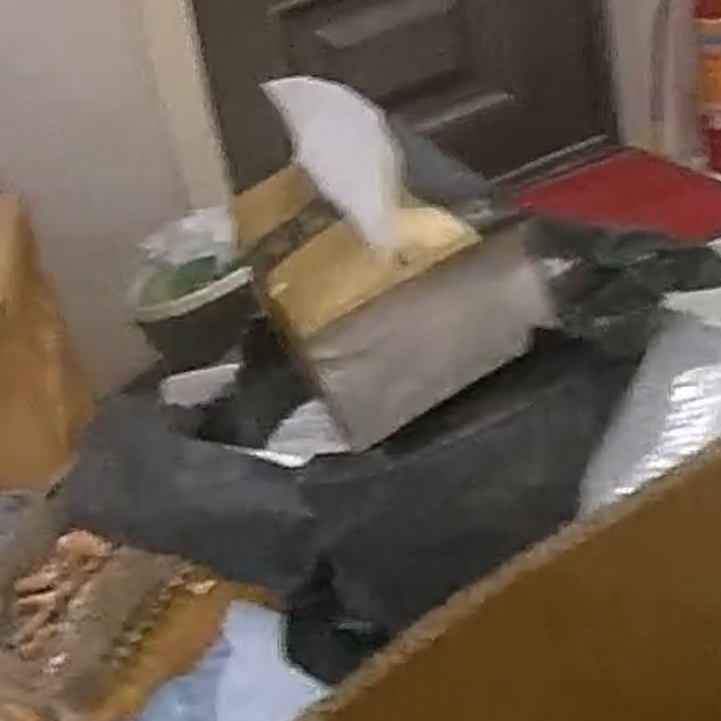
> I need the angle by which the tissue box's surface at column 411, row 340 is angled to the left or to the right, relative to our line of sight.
16° to the right
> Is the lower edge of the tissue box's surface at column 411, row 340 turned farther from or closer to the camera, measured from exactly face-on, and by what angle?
15° farther from the camera
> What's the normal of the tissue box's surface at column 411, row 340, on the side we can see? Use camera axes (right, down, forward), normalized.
(0.23, 0.26, -0.94)
